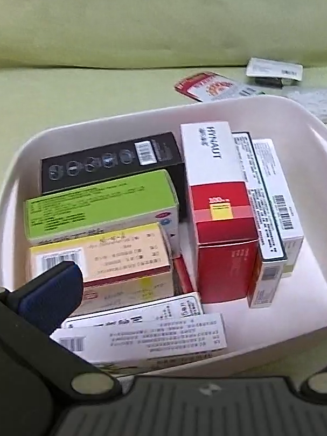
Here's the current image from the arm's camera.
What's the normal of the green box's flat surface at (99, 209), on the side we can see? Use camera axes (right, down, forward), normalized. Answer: (-0.04, -0.56, -0.83)
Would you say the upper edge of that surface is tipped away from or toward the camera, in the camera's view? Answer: away
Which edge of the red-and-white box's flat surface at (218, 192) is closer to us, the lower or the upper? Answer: lower
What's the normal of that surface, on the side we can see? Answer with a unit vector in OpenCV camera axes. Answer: (-0.05, -0.58, -0.81)
